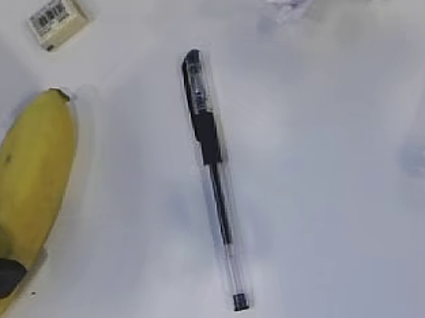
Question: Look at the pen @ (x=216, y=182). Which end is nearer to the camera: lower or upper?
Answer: lower

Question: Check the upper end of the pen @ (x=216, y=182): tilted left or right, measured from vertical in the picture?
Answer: left

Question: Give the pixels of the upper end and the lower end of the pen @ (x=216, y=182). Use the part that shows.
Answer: (x=190, y=51) and (x=241, y=310)

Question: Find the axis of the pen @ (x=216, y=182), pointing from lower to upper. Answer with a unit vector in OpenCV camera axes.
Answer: (-0.18, -0.96, 0.21)

